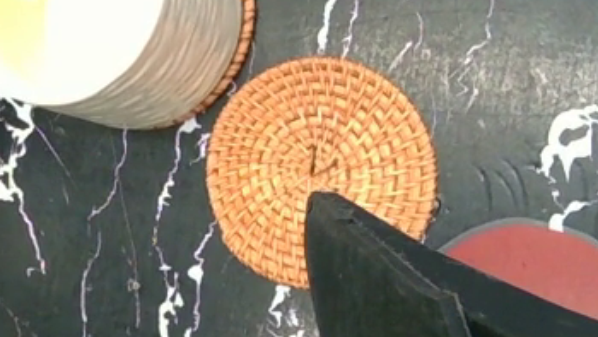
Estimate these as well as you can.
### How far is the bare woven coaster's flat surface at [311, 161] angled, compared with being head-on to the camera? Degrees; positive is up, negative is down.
1

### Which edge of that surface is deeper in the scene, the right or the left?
Left

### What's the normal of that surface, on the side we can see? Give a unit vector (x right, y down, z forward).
x=-0.18, y=0.00, z=-0.98

